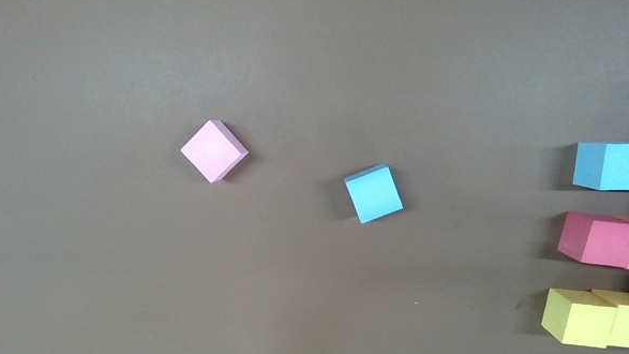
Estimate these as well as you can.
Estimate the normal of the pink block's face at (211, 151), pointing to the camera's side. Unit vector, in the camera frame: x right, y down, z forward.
[-0.01, 0.13, -0.99]
